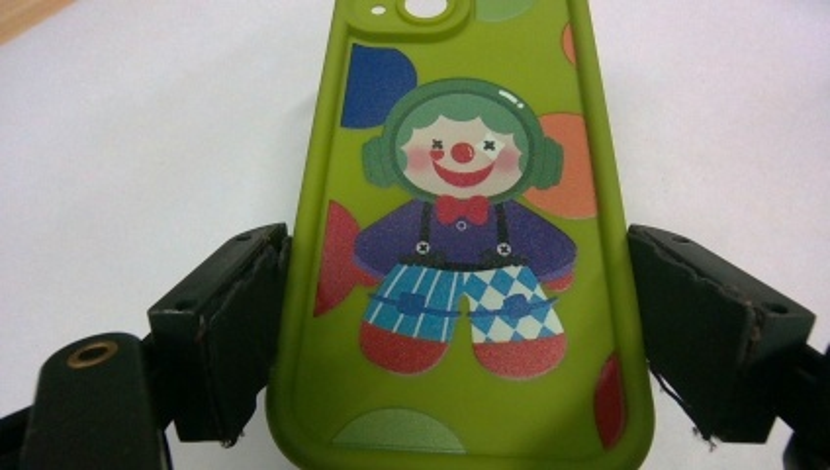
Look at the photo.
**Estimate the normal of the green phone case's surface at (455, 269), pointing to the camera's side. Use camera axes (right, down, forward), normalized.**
x=-0.01, y=-0.37, z=-0.93

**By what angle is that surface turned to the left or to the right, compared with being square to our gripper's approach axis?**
1° left.

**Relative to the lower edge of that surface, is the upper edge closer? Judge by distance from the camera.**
Nope.

